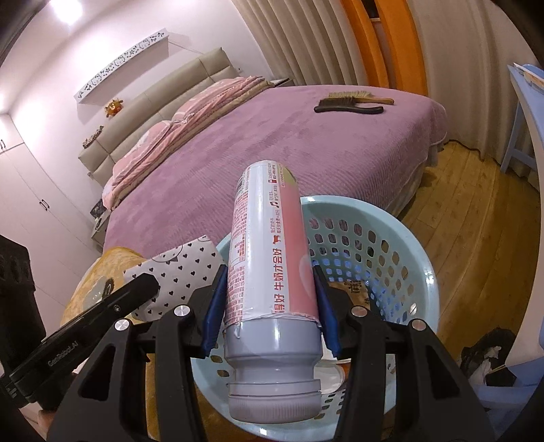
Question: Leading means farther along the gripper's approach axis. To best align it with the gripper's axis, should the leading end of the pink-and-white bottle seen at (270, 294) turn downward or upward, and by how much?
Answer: turn it 35° downward

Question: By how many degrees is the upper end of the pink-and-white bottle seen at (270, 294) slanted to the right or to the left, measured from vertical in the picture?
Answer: 3° to the left

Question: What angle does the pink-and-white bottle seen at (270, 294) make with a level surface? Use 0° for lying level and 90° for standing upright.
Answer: 2°

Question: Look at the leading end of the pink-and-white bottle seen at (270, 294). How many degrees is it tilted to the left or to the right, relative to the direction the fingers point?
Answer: 4° to the left

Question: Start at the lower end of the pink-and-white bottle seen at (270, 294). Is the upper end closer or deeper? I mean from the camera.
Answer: deeper

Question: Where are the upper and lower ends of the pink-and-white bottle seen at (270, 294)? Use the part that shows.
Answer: (264, 160) and (277, 424)

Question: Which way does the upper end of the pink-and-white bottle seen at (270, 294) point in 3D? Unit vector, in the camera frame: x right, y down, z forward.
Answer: x=-0.05, y=-0.76, z=0.65

